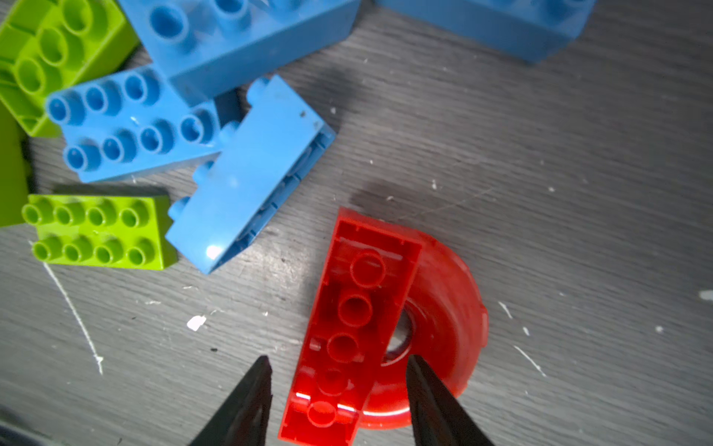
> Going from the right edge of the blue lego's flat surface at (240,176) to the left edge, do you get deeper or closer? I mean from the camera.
Deeper
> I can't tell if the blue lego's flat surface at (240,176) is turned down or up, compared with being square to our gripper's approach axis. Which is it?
Up
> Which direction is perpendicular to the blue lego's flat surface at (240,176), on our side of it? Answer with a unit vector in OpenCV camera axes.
[-0.07, 0.19, -0.98]
